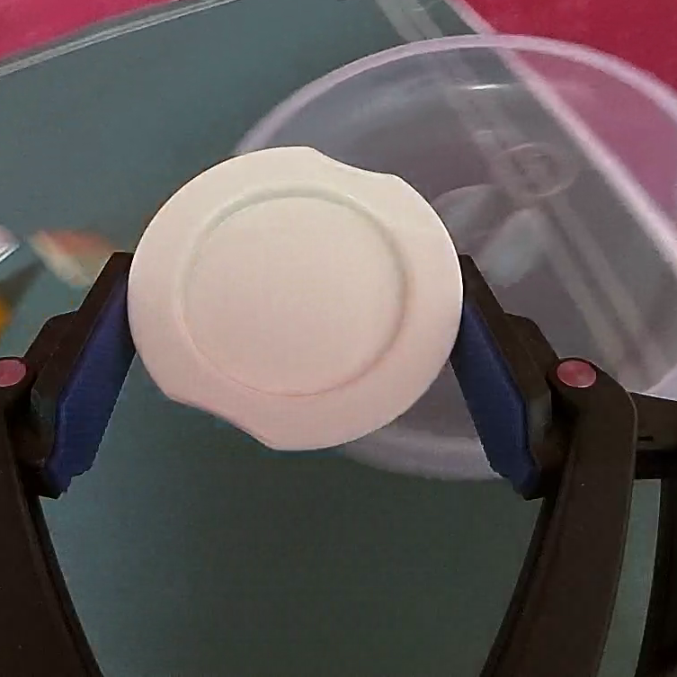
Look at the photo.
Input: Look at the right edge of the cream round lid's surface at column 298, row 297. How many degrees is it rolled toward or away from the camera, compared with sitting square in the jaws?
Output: Toward by 7 deg.
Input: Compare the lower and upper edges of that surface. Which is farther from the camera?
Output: Upper.
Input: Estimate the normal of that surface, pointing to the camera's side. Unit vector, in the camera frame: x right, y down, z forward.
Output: x=-0.04, y=-0.19, z=-0.98
